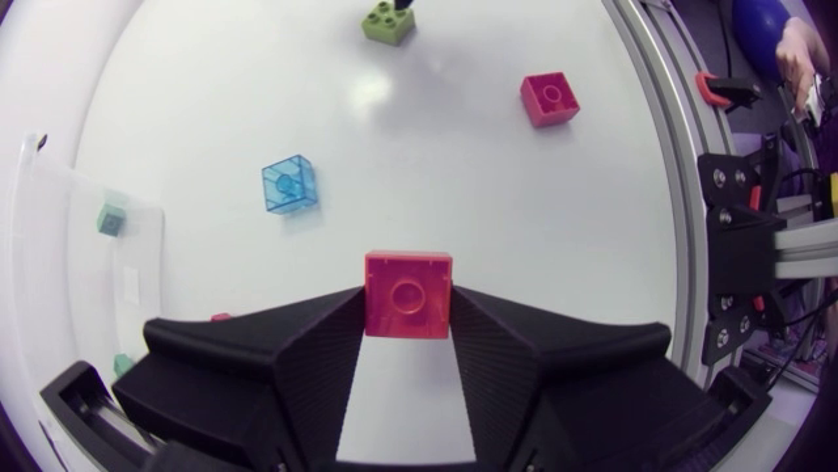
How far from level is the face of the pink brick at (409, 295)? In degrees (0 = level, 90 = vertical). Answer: 9 degrees
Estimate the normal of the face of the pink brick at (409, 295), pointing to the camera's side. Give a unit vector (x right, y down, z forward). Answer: x=0.02, y=0.07, z=-1.00
